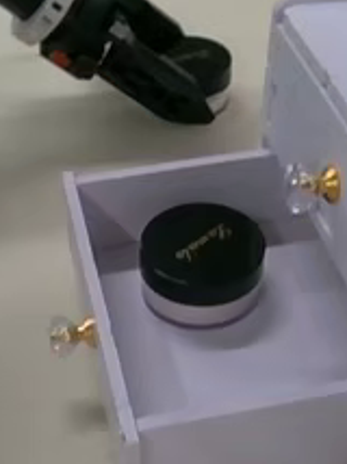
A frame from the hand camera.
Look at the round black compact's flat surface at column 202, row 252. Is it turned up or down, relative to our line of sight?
up
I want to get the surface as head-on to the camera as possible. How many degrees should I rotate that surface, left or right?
turn it left by 2 degrees
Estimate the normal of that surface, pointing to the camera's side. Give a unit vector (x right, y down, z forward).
[0.00, -0.70, -0.71]
